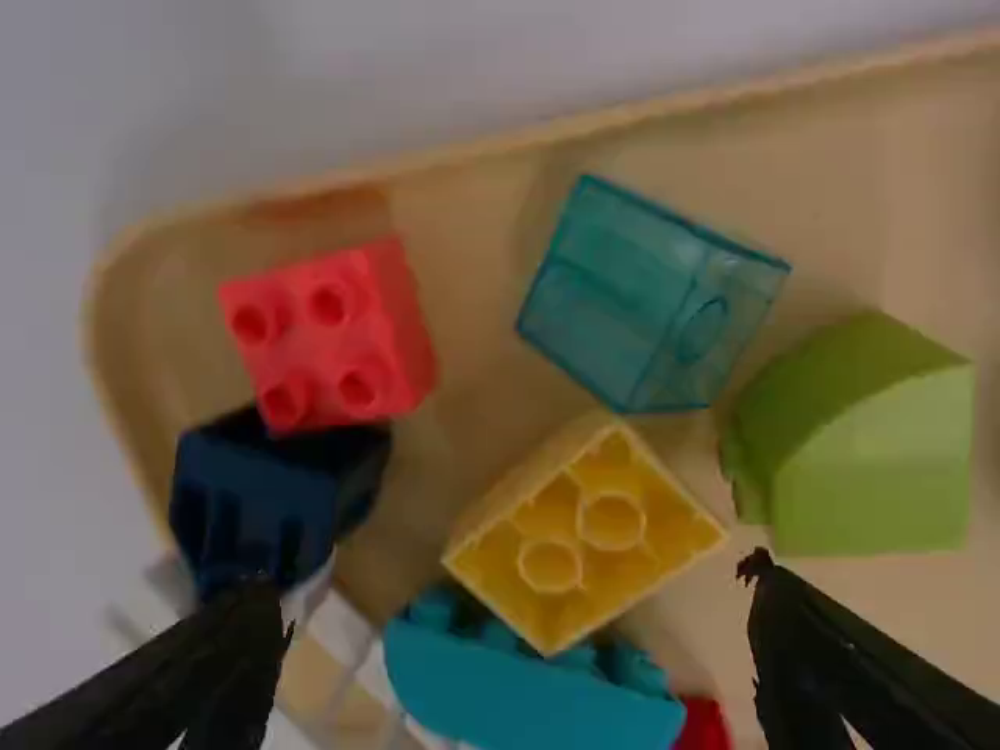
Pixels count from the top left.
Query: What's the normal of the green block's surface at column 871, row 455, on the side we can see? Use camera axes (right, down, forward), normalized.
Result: (-0.23, 0.36, -0.90)
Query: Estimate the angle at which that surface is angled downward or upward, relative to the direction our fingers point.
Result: up by 4 degrees
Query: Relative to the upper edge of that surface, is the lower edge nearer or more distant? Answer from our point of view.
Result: more distant
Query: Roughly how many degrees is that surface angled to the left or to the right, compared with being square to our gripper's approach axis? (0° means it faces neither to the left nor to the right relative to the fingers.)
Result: left by 12 degrees
